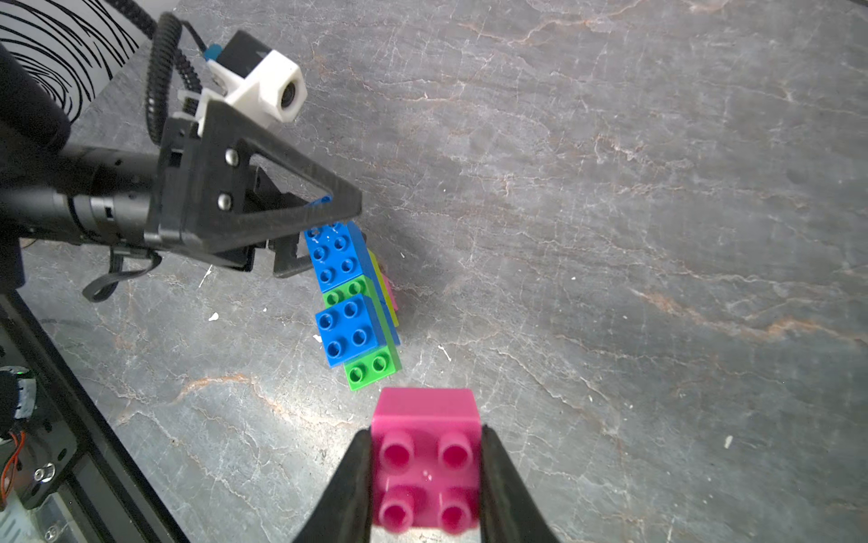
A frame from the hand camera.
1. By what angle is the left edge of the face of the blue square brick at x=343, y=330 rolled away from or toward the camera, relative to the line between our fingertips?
Away from the camera by 9°.
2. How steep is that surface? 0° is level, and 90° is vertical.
1°.
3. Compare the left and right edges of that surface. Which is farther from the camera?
The left edge.
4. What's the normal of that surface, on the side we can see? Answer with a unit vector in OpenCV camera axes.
[-0.13, -0.23, -0.96]
